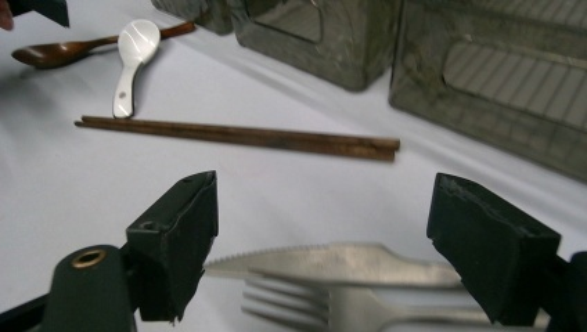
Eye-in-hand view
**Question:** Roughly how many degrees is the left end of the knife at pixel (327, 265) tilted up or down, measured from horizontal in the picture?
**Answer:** 2 degrees up

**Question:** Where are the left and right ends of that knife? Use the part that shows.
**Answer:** (206, 260) and (459, 270)

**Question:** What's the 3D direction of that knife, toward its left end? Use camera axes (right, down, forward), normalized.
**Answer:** (-0.99, 0.01, 0.15)

